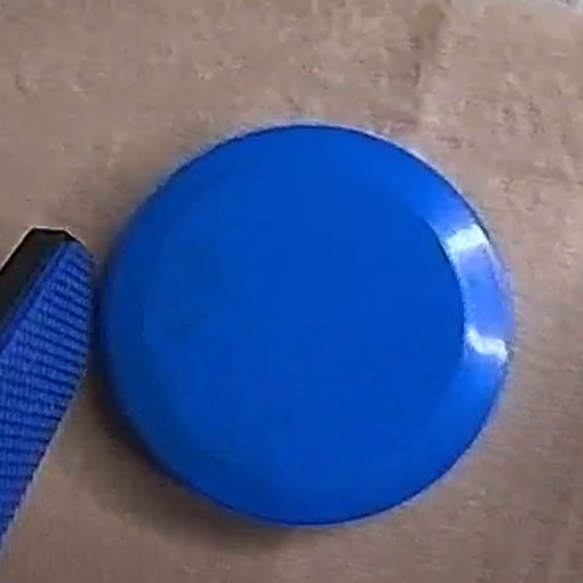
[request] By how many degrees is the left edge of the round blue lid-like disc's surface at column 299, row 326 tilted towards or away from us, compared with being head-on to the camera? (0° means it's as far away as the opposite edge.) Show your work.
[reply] Normal (right, down, forward): [-0.12, -0.02, -0.99]
Result: 7° away from us
